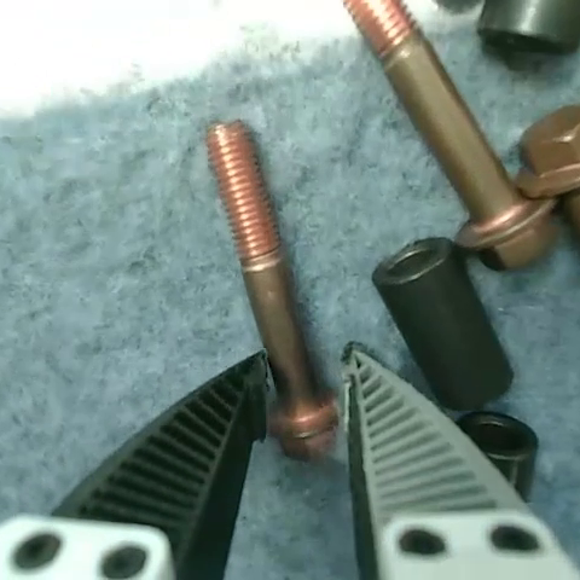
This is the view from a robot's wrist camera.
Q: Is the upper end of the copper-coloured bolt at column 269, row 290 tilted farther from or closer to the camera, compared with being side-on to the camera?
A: Closer to the camera
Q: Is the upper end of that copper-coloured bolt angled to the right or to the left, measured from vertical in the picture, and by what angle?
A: To the left by 15 degrees
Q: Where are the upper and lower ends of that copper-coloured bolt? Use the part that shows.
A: column 225, row 122 and column 314, row 458
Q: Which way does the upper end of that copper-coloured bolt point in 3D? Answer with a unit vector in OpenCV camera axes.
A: x=-0.24, y=-0.94, z=-0.25
